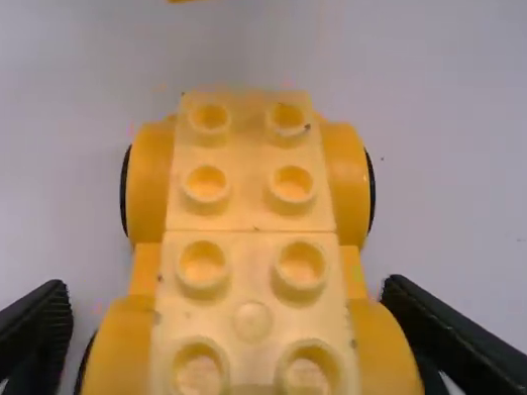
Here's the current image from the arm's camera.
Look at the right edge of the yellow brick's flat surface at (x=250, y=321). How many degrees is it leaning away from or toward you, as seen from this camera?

1 degree away

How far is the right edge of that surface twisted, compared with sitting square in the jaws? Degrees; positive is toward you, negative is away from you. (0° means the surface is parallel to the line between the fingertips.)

2

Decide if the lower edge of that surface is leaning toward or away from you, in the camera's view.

Toward

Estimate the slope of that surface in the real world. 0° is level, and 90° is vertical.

2 degrees

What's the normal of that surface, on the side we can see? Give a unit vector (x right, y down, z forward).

[0.05, -0.53, -0.85]

